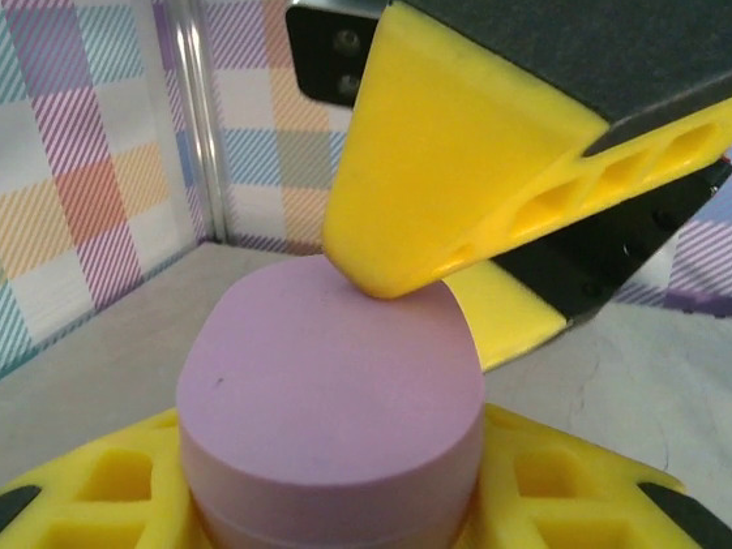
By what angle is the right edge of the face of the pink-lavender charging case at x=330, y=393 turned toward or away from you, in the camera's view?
1 degree away from me
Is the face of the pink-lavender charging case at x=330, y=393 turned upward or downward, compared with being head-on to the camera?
Upward
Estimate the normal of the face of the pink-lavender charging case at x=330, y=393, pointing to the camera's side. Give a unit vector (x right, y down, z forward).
(0.04, -0.85, -0.53)
